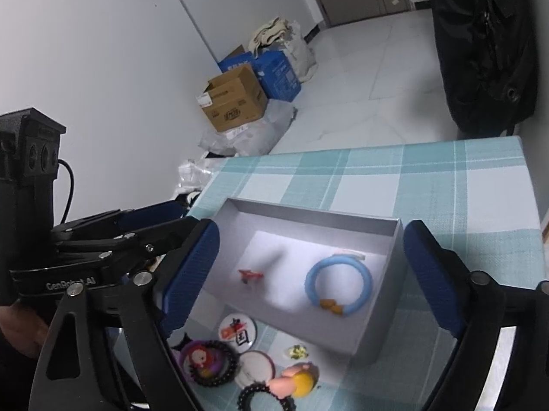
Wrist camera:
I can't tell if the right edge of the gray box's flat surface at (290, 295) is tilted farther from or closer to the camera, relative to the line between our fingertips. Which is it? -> Closer
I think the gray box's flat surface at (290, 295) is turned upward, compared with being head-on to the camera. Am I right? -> Yes
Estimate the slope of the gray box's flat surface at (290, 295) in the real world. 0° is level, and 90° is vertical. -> 1 deg
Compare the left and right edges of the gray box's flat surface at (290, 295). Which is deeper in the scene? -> Left
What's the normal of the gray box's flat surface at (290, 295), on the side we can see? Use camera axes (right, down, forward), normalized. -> x=-0.47, y=-0.61, z=-0.64
